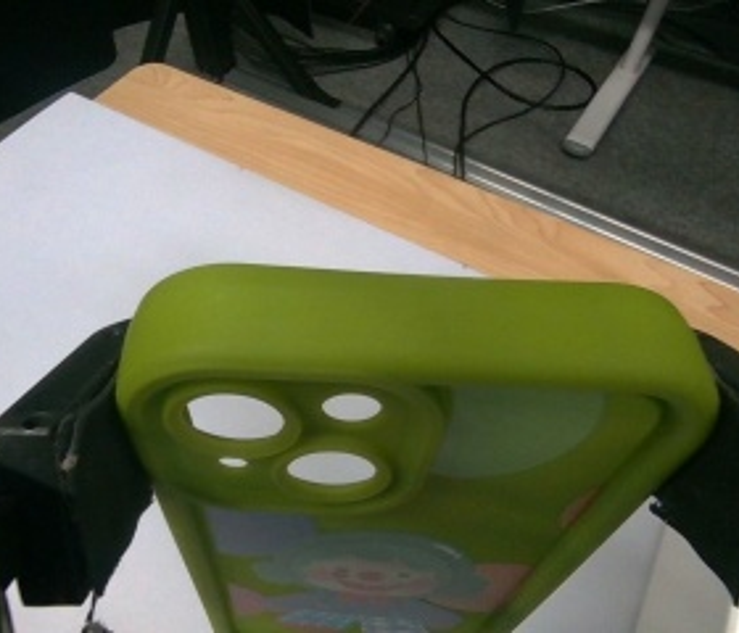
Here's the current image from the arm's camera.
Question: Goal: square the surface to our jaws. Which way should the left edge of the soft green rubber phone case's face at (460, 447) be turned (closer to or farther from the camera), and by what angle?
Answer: Turn it closer to the camera by 2°.

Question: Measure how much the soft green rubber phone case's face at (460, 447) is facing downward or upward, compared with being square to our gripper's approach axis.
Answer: Down by 27°.

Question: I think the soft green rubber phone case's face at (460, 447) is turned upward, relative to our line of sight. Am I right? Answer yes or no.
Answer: No.

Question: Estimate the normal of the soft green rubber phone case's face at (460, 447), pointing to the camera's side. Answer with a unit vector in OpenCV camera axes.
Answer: [0.01, 0.71, -0.70]

